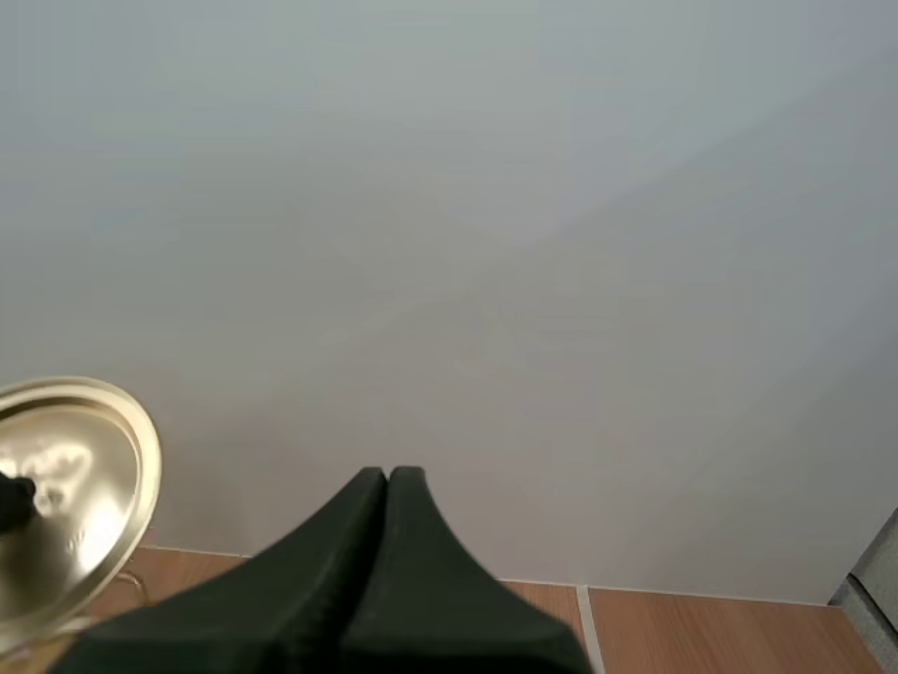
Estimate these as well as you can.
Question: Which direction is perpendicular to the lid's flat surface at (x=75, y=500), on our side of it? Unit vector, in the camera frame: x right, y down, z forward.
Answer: [0.06, -0.63, -0.78]

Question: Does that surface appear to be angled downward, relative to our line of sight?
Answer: no

